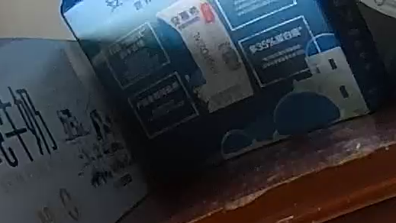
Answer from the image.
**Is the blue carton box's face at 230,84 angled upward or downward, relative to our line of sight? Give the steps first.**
Normal (right, down, forward): [-0.45, 0.21, -0.87]
Result: Down

